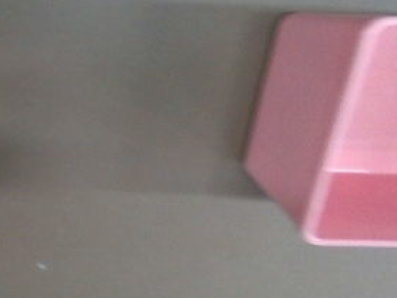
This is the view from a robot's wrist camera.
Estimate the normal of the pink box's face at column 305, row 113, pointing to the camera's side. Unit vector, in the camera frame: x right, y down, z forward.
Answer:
(-0.92, -0.05, -0.39)
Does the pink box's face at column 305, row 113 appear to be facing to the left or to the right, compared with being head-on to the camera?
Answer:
To the left
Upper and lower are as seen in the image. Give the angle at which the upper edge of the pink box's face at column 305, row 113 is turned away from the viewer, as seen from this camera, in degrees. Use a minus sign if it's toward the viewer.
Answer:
7
